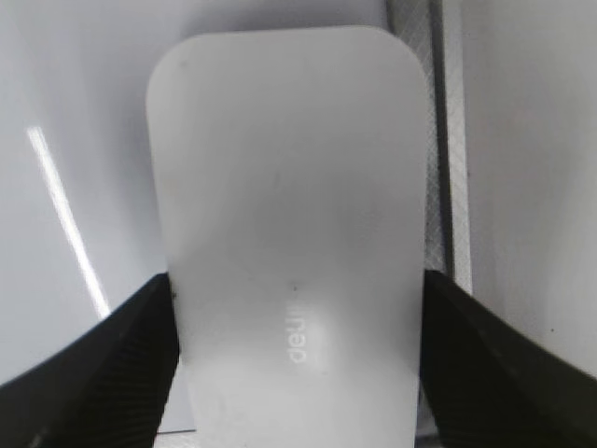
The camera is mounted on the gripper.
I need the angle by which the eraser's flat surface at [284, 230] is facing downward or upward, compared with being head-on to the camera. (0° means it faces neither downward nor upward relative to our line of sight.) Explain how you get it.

Normal (right, down, forward): x=-0.03, y=0.35, z=-0.94
Result: down by 22°

